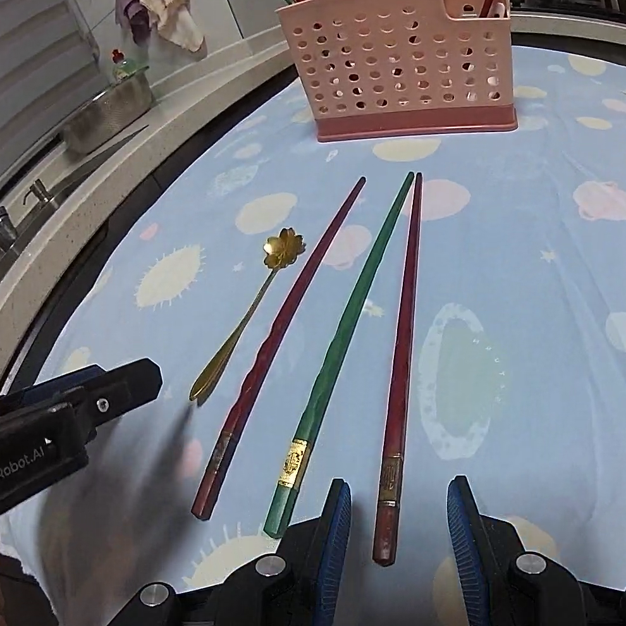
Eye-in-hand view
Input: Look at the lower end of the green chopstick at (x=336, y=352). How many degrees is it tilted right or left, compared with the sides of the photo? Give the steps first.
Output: Ends: lower (x=272, y=537); upper (x=412, y=172)
Result: Left by 21 degrees.
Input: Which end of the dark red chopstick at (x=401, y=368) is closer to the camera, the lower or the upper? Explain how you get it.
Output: Ends: upper (x=420, y=172); lower (x=382, y=565)
Axis, lower to upper (right, down, forward): x=0.21, y=-0.75, z=0.62
Result: Lower.
